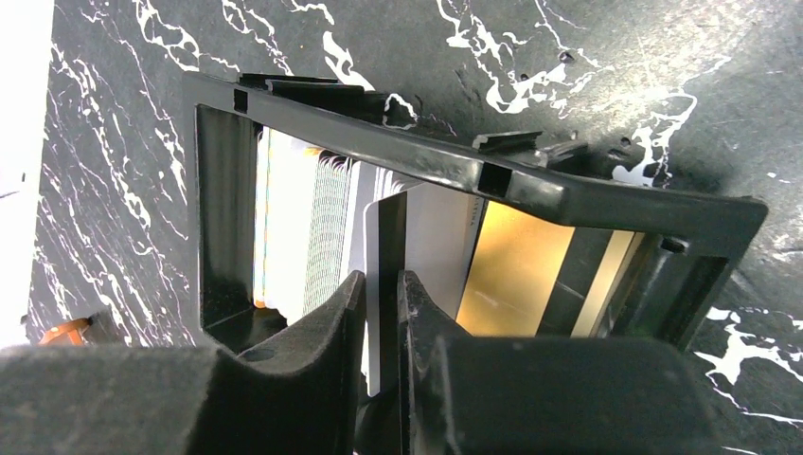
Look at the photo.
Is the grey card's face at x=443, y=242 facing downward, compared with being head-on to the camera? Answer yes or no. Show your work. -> Normal (right, down, forward): (0.75, 0.27, -0.61)
Result: yes
